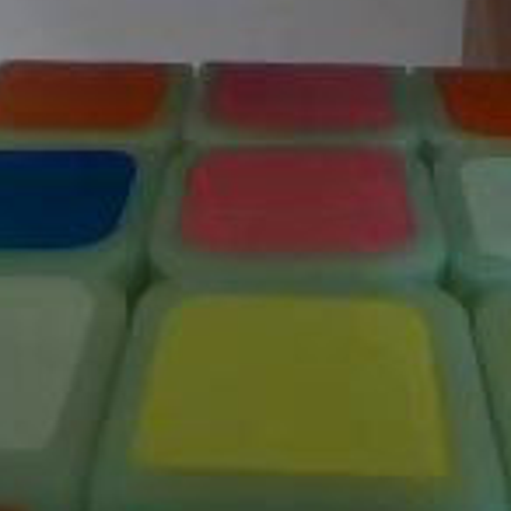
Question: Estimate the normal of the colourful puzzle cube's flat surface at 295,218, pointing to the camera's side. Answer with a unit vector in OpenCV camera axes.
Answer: x=0.02, y=-0.84, z=-0.54

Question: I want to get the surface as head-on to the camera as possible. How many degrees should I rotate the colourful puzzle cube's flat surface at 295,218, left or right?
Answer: Turn it left by 4°

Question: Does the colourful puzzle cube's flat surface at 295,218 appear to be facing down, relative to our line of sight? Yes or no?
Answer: No

